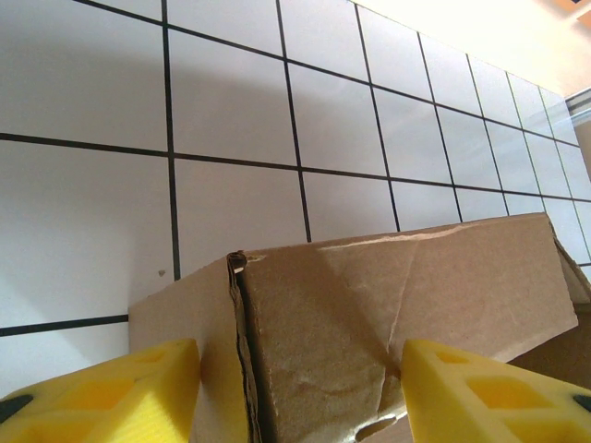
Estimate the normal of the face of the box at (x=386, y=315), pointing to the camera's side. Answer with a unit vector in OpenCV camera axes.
x=0.52, y=-0.32, z=-0.79
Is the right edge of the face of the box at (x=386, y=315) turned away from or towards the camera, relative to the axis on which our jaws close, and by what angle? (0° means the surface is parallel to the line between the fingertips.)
away from the camera by 32 degrees
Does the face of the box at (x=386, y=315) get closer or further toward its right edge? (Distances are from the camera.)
further
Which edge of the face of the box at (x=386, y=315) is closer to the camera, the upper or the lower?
the lower edge
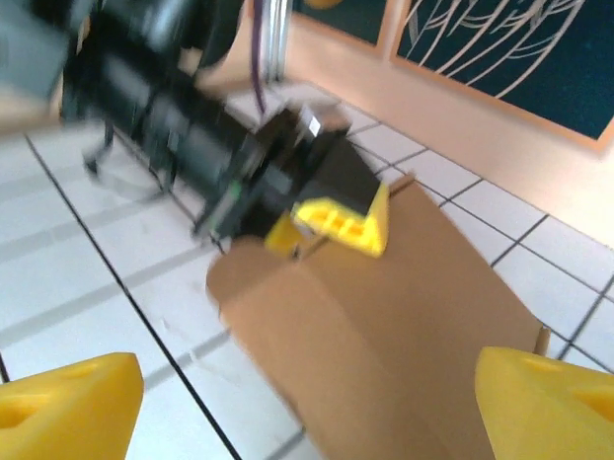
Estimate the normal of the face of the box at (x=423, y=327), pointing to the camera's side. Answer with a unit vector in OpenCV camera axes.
x=0.49, y=-0.54, z=-0.68
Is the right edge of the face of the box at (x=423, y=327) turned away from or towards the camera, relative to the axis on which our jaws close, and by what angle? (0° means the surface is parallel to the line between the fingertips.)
away from the camera by 30 degrees
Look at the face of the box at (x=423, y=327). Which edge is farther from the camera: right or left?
the right edge
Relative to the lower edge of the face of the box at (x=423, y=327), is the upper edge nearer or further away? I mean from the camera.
further away
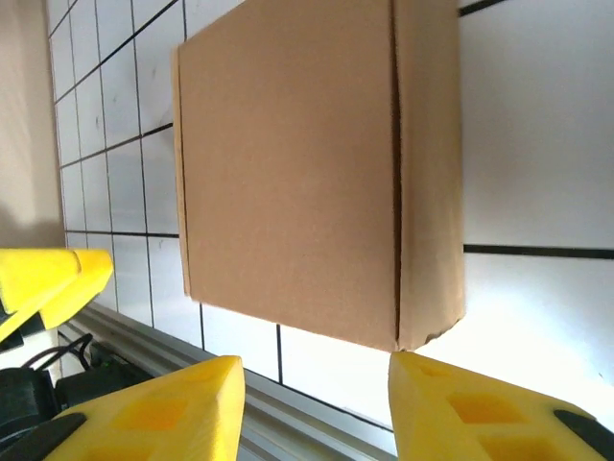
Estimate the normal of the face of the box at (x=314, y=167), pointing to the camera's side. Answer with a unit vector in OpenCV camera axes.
x=-0.68, y=0.04, z=-0.73
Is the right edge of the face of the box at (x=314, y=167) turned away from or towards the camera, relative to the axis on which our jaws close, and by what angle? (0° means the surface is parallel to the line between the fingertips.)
towards the camera by 42 degrees
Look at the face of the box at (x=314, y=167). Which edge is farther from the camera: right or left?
the left edge
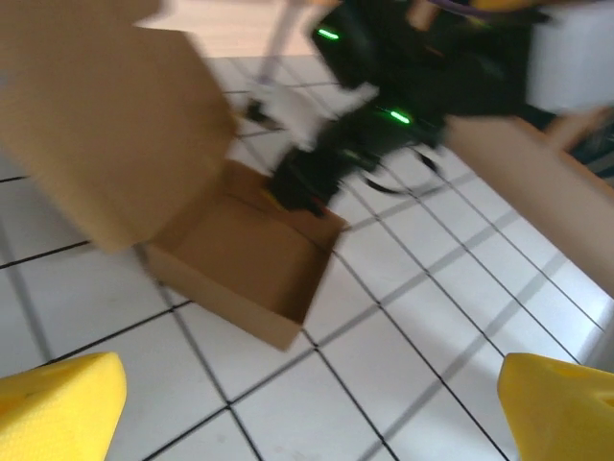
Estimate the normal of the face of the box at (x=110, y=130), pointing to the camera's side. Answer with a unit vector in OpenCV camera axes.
x=0.80, y=-0.21, z=-0.57
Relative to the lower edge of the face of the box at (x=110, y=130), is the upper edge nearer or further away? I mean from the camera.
further away
